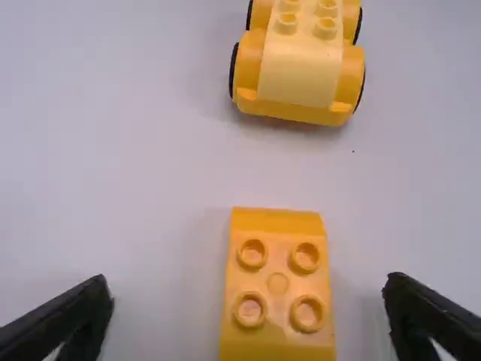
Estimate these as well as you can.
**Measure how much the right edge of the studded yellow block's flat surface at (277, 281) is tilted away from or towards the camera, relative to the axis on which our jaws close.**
2 degrees away from the camera.

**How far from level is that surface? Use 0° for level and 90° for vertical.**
2 degrees.

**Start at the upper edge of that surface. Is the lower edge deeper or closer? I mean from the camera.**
Closer.

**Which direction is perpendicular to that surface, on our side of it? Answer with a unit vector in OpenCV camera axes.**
[0.00, -0.50, -0.87]

